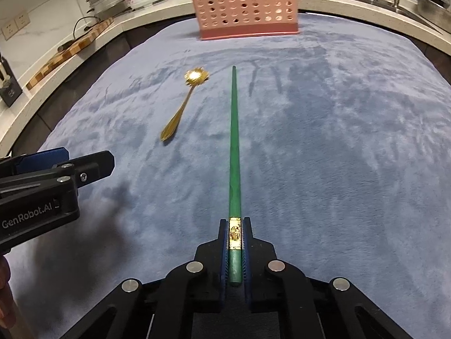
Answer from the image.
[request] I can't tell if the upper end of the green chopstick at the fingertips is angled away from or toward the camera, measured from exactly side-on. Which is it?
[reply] away
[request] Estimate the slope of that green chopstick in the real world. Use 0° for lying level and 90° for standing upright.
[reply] 5 deg
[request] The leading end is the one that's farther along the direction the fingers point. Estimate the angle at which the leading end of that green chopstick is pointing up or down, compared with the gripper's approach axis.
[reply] 37 deg up
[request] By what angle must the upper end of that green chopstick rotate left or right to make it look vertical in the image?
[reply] 0 deg
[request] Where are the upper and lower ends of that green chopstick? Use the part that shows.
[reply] (234, 66) and (235, 285)
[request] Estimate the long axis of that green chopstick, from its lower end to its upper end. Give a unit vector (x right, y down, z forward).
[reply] x=0.02, y=-0.77, z=0.64
